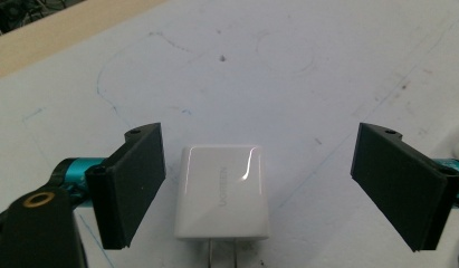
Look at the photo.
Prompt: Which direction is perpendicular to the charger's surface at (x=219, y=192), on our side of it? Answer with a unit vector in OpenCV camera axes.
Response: (0.00, -0.47, -0.88)

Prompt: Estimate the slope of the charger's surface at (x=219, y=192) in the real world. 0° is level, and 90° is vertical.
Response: 1 degree

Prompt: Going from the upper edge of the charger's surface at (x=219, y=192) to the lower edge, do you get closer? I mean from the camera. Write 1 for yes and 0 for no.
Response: 1

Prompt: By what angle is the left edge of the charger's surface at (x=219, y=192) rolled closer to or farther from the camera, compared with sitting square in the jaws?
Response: closer by 1 degree

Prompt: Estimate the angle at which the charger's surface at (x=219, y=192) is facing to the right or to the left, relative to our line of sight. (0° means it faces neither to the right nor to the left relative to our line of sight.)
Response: left by 2 degrees

